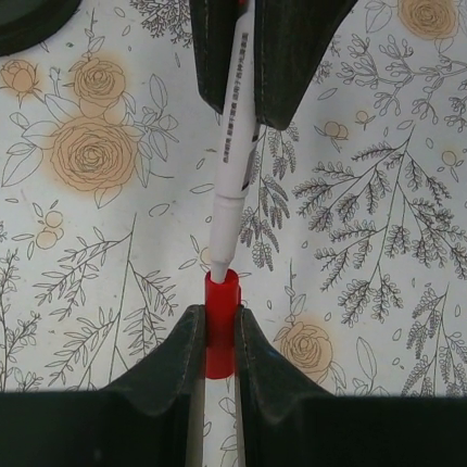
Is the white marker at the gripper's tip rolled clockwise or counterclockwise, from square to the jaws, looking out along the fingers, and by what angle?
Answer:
CW by 6 degrees
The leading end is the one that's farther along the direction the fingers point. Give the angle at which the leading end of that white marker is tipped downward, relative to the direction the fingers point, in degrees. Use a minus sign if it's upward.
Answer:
-72
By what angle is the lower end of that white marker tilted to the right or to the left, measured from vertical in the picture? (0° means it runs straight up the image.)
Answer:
Left by 6 degrees
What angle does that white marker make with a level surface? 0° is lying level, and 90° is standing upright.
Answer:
45 degrees
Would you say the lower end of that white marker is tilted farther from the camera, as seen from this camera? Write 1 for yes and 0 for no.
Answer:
1
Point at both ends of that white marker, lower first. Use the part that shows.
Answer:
column 220, row 283 and column 250, row 0
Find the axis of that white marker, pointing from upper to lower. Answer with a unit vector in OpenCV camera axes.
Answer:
(-0.10, 0.88, 0.46)
